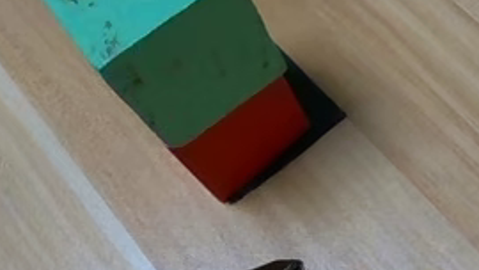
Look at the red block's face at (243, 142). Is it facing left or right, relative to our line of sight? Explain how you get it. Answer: Normal (right, down, forward): (0.56, 0.58, -0.59)
Result: right
